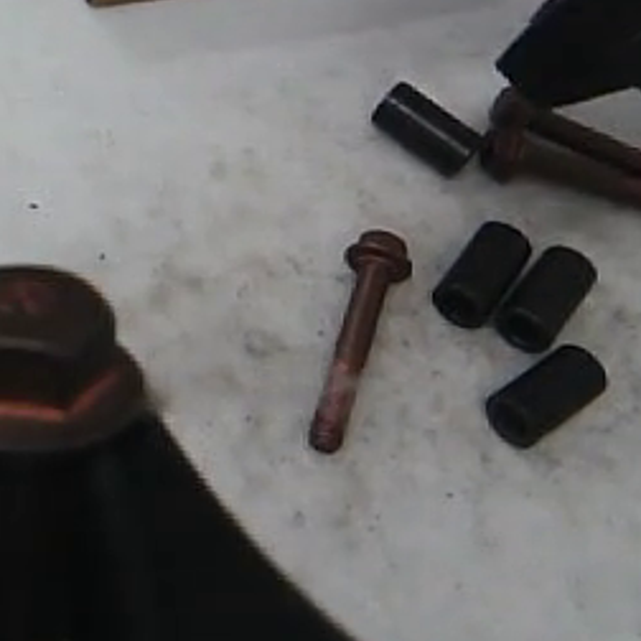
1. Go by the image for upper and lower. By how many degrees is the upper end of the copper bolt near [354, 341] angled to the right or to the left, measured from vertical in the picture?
17° right
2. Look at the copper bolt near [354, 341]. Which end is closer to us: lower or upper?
lower
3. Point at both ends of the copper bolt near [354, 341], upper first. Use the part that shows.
[388, 232] and [320, 451]
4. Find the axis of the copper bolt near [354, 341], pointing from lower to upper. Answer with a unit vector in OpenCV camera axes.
x=0.29, y=-0.84, z=0.47
